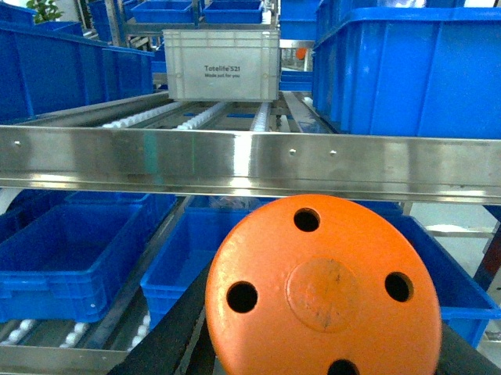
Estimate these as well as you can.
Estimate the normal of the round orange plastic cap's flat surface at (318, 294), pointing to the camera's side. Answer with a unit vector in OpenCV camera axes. x=-0.01, y=-0.27, z=-0.96
